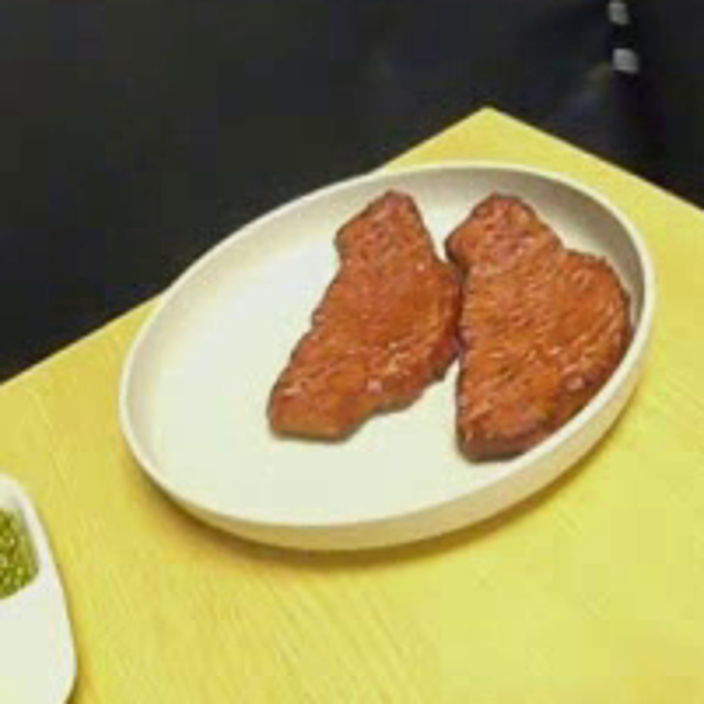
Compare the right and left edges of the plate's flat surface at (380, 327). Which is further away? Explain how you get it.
Normal (right, down, forward): (-0.37, -0.61, -0.70)
Result: the left edge
